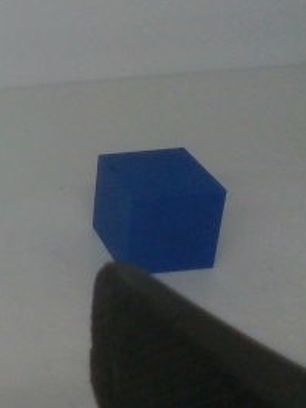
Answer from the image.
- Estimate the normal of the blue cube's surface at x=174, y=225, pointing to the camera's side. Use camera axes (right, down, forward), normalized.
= x=0.36, y=0.54, z=-0.76
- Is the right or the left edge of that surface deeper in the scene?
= right
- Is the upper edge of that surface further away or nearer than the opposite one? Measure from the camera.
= nearer
